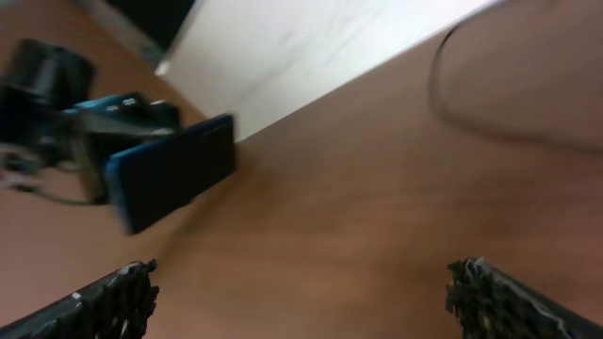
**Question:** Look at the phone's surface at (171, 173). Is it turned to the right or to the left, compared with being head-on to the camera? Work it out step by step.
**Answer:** Normal (right, down, forward): x=0.89, y=0.25, z=-0.37
Result: Right

